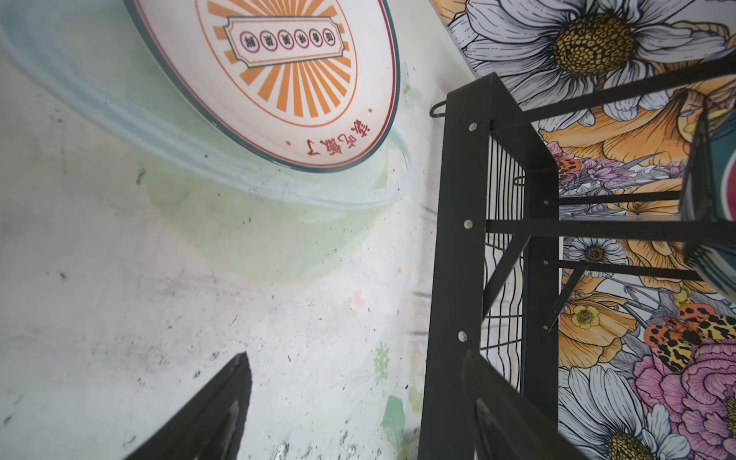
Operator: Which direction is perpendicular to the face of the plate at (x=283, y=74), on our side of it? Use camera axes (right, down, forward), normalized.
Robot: (0.68, -0.04, -0.73)
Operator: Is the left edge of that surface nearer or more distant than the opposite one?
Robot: Nearer
